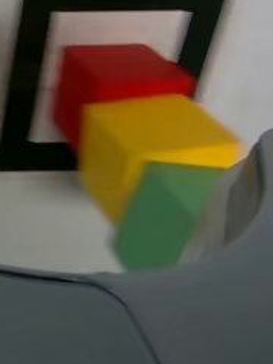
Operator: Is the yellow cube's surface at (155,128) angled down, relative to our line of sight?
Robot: No
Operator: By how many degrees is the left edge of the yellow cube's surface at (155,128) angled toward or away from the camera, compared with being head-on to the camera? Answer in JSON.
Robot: {"direction": "toward", "degrees": 5}
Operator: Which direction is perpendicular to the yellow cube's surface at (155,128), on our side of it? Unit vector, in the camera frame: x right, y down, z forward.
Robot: (0.05, -0.83, -0.56)
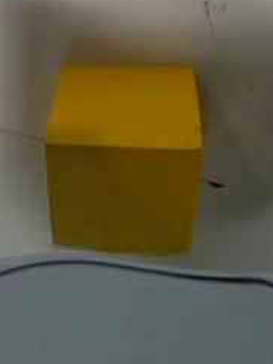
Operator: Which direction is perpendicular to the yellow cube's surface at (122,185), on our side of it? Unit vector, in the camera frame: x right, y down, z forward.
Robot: (-0.01, 0.66, -0.75)
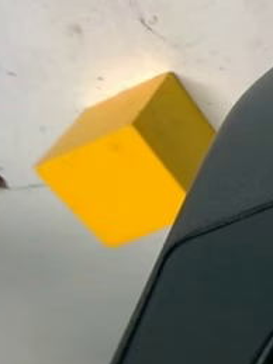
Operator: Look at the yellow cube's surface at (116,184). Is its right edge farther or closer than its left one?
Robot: Closer
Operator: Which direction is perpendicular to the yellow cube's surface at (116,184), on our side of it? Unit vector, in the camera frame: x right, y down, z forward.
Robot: (-0.32, 0.58, -0.75)
